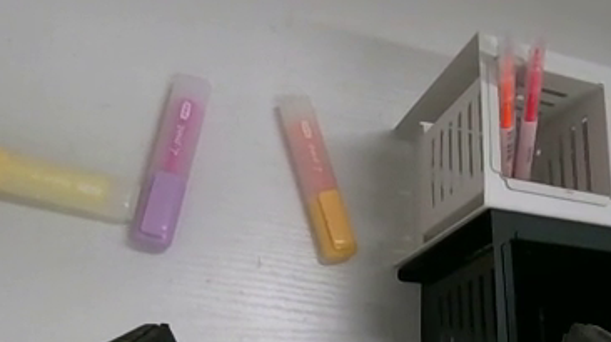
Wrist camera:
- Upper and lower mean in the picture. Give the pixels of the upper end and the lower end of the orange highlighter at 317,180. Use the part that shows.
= 289,95 and 343,261
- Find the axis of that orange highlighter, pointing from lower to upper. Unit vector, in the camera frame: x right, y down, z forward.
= x=-0.28, y=-0.89, z=0.37
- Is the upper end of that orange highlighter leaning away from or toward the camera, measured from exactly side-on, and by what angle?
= 21 degrees away.
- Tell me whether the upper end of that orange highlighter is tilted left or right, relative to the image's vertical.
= Left.
